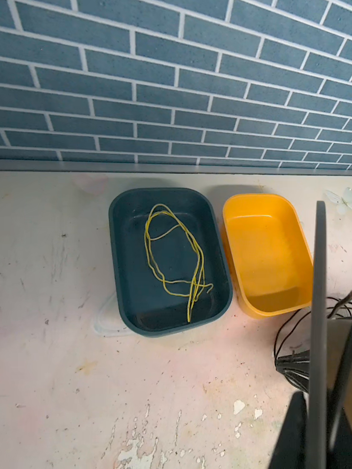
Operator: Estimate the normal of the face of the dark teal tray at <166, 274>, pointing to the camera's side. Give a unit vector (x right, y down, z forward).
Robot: [0.07, -0.47, -0.88]
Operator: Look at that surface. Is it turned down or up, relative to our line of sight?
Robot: Up
